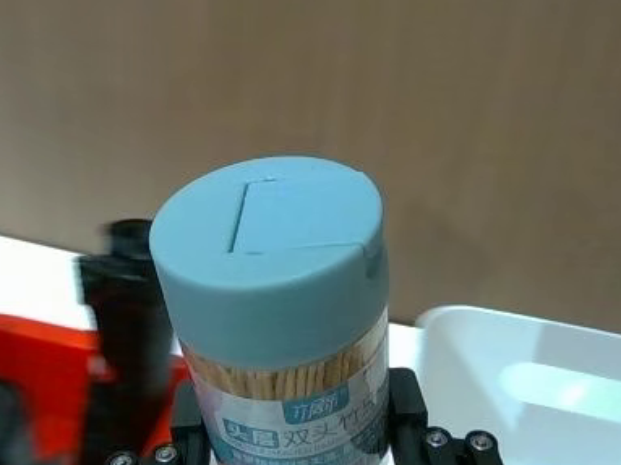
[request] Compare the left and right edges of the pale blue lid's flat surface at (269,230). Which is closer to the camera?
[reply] Right
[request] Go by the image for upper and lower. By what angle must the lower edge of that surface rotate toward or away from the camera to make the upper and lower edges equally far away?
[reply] Turn it 55 degrees away from the camera
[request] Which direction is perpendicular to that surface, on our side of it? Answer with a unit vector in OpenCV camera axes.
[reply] x=-0.08, y=-0.81, z=-0.58
